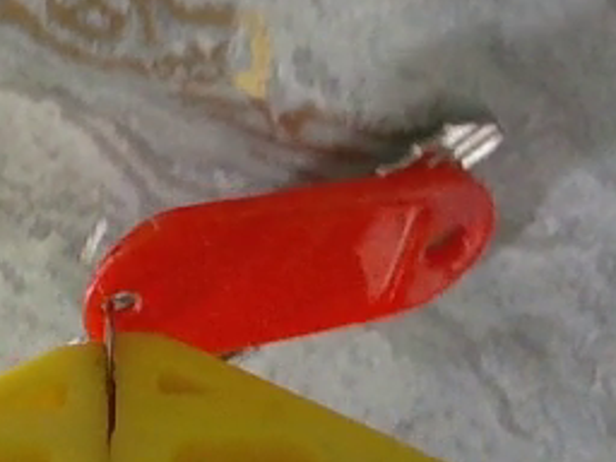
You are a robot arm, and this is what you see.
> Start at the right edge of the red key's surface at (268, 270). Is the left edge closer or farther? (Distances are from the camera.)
closer
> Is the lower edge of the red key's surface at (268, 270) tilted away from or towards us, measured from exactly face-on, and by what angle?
39° away
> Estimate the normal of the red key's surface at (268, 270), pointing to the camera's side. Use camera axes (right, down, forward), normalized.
x=0.22, y=0.58, z=-0.78
